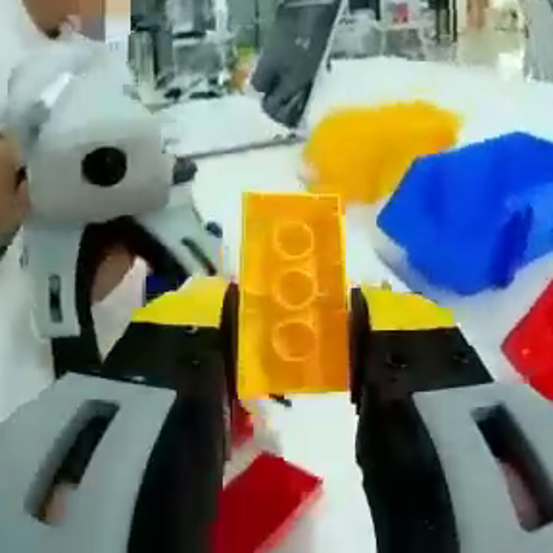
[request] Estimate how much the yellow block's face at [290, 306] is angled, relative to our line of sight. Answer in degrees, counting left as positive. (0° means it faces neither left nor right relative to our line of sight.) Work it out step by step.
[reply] Normal (right, down, forward): (0.02, -0.31, -0.95)
Result: -3
